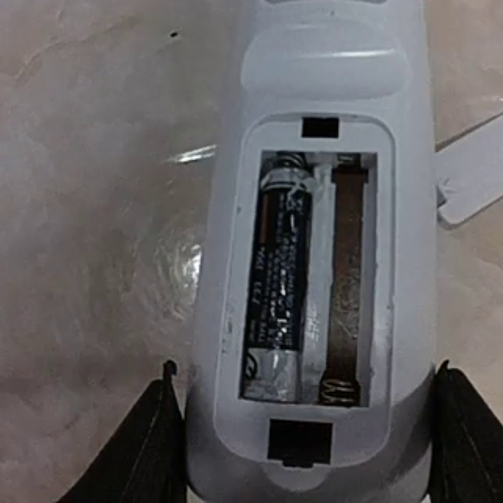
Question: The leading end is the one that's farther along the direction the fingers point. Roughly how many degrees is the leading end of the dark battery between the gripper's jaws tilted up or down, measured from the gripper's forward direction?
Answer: 38 deg up

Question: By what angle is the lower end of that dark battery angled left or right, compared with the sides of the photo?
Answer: 6 deg left

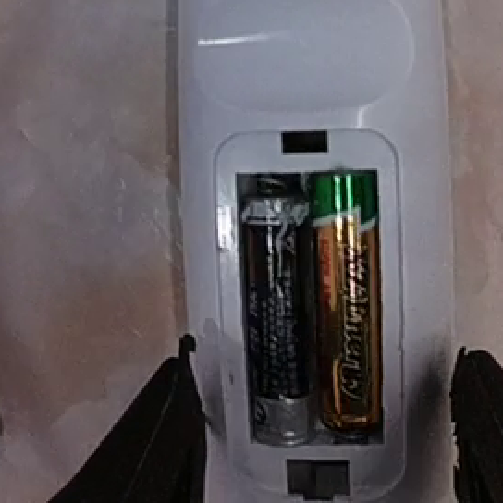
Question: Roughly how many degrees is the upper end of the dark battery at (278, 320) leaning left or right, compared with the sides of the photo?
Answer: 1 deg left

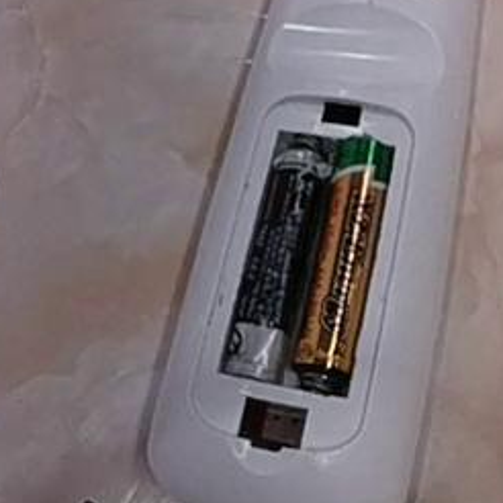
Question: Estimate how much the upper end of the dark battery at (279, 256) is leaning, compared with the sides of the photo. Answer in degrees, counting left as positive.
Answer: -14

